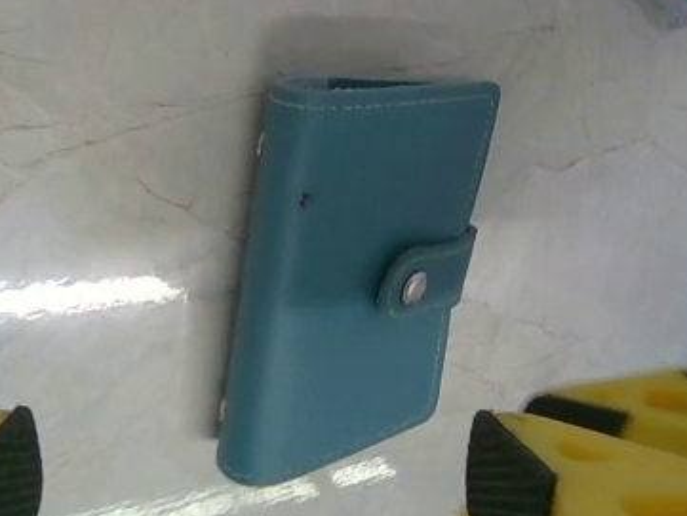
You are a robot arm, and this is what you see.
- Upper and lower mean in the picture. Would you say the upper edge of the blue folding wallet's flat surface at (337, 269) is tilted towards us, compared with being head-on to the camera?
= Yes
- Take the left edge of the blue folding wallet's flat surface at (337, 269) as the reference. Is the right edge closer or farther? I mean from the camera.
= Farther
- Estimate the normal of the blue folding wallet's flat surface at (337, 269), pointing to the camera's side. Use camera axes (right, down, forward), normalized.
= x=0.65, y=0.40, z=-0.64
